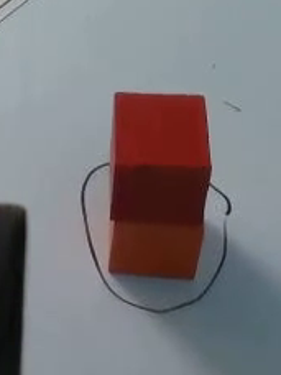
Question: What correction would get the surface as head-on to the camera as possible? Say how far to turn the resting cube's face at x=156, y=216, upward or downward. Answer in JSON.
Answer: {"turn": "up", "degrees": 53}

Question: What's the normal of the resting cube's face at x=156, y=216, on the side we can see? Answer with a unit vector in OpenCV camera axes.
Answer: (-0.05, 0.78, -0.63)

